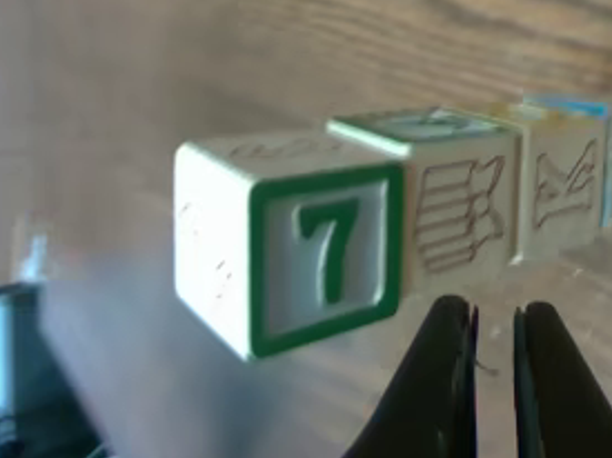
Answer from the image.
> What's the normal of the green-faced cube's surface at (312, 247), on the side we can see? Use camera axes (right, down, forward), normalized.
(0.47, 0.28, -0.84)
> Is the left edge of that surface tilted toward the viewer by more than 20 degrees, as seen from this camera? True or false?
true
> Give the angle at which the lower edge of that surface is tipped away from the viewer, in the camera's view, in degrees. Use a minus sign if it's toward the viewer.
20
